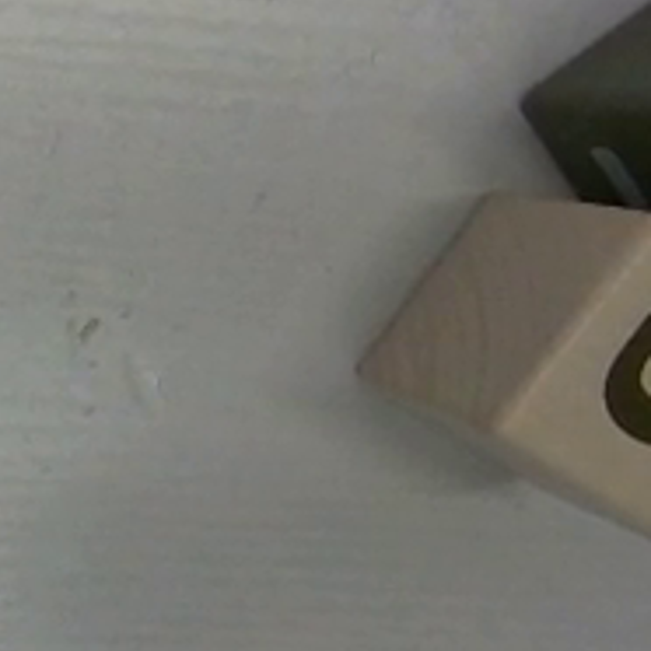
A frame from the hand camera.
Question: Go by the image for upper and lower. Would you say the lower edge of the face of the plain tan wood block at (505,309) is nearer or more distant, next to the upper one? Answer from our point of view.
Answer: Nearer

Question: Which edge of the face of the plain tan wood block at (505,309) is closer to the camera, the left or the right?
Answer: The right edge

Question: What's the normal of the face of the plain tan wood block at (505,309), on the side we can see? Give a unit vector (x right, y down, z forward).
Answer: [-0.73, -0.47, -0.49]

